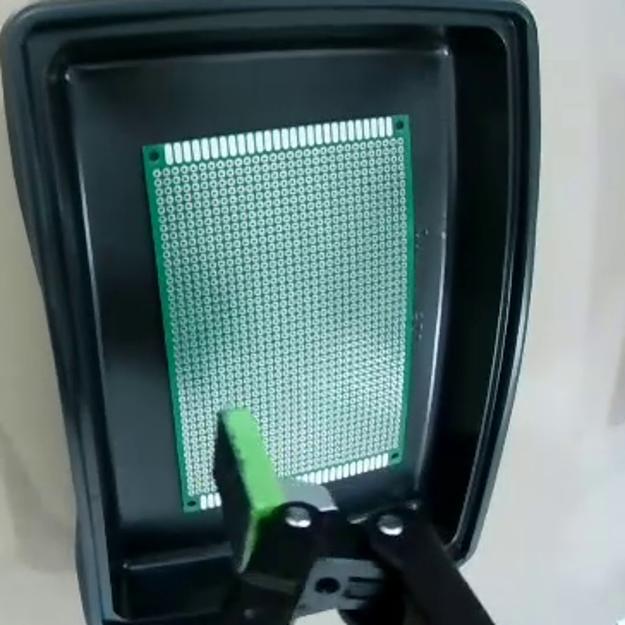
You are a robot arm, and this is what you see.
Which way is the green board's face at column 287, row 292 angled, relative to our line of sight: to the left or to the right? Right
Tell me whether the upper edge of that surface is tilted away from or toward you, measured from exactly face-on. Toward
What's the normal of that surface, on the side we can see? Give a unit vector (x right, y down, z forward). x=0.38, y=0.35, z=-0.85
